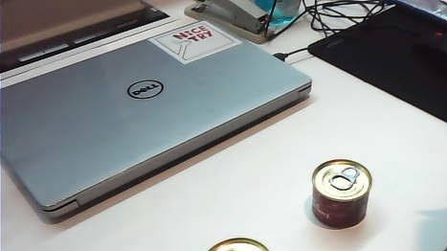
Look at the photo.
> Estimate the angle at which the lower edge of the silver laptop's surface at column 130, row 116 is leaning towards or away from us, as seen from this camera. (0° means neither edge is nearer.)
towards by 57°
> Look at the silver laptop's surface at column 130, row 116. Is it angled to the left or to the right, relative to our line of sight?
left
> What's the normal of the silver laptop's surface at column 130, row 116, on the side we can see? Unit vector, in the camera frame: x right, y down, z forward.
(-0.11, -0.81, -0.57)
